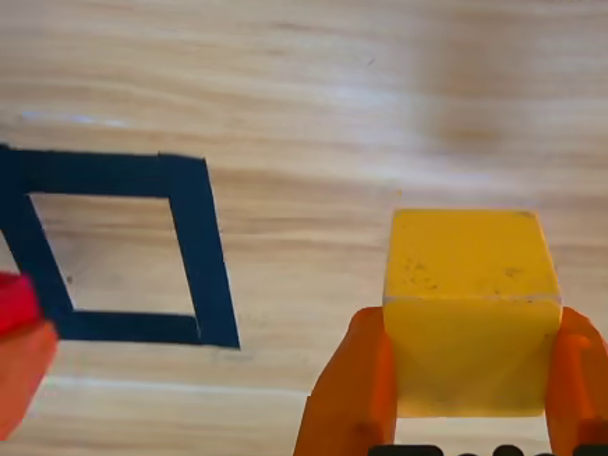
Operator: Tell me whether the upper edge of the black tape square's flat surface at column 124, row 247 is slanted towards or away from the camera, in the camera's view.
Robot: towards
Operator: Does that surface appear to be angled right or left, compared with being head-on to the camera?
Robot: left
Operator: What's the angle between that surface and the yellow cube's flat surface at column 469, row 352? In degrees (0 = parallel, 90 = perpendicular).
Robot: 3 deg
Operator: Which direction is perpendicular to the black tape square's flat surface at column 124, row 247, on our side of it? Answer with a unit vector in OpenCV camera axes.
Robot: (-0.24, 0.45, -0.86)
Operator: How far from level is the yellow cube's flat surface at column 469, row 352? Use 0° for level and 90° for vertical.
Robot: 3 deg
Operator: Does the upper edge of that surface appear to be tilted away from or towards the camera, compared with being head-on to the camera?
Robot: towards
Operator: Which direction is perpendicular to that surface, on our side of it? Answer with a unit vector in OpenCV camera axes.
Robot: (-0.20, 0.46, -0.86)
